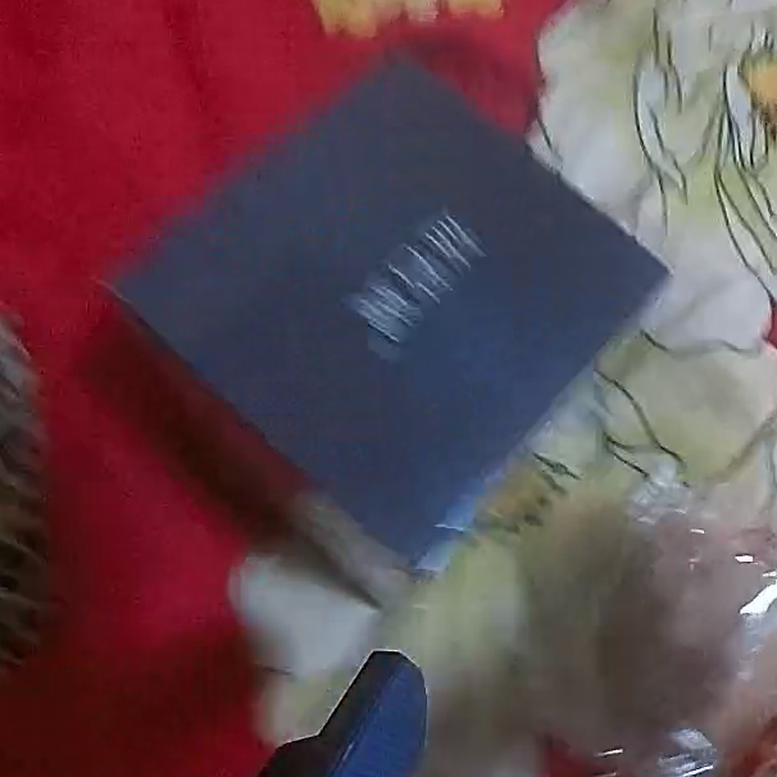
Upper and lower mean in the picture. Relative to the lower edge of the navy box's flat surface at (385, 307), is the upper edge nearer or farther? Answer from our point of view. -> Farther.
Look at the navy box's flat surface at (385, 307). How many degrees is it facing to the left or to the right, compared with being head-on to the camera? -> Right by 5 deg.
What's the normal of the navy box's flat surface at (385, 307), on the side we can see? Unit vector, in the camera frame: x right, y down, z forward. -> x=0.08, y=-0.31, z=-0.95
